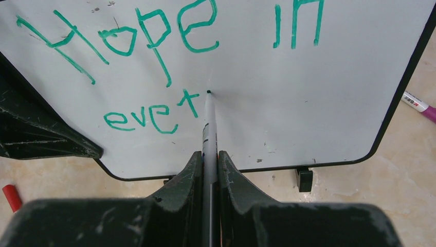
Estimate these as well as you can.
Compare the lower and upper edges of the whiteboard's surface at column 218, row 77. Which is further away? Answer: Lower
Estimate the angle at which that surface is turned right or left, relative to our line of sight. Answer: 2° left
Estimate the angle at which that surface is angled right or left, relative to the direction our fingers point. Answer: 2° left
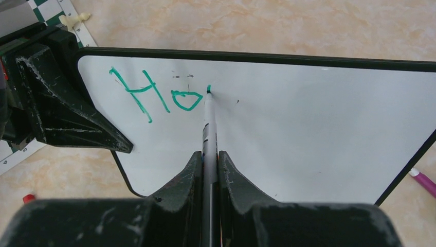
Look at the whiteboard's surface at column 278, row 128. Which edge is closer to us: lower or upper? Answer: Upper
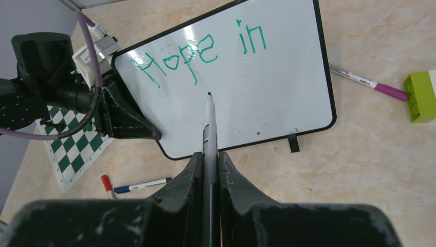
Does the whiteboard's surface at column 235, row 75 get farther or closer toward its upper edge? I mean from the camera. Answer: Closer
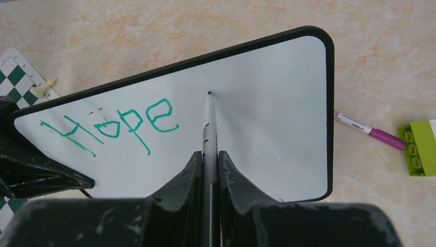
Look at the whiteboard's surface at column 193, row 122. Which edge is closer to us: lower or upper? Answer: Upper
